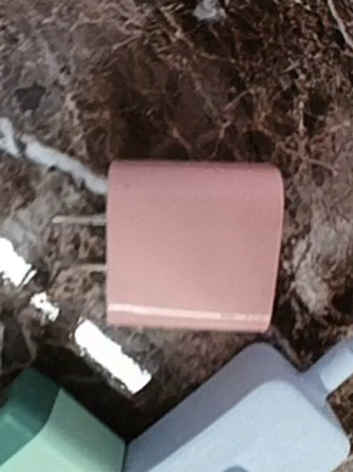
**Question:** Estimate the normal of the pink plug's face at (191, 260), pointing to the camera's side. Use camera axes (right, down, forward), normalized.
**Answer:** (0.03, 0.28, -0.96)

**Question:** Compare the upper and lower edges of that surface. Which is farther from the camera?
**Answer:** Lower.

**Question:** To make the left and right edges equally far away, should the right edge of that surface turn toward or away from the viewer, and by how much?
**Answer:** Turn it toward the viewer by 4 degrees.

